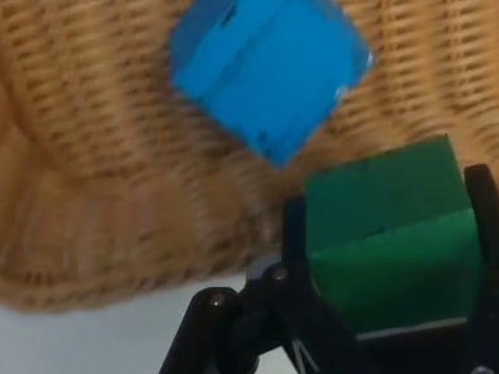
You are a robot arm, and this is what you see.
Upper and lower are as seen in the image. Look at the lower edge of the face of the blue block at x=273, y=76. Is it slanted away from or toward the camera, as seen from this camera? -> away
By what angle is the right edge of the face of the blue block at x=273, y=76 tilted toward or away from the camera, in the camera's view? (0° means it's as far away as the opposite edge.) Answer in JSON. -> {"direction": "away", "degrees": 5}
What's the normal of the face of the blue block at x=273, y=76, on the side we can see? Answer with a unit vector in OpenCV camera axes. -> [0.06, 0.41, -0.91]
